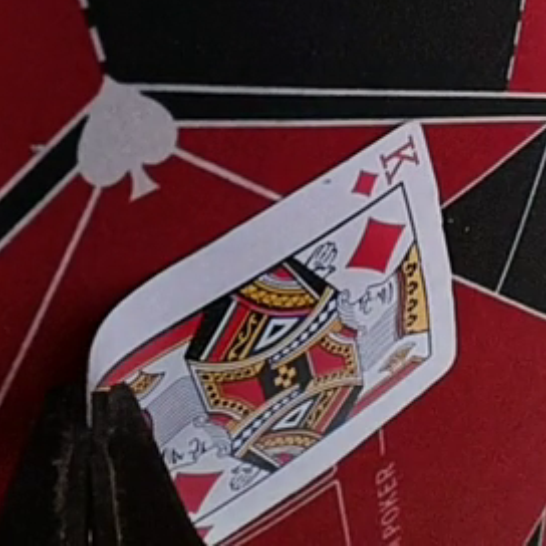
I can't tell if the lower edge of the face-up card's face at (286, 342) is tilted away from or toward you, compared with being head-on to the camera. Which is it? away
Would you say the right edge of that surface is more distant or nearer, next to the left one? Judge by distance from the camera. more distant
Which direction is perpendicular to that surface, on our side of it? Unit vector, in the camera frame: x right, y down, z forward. [0.58, 0.32, -0.75]
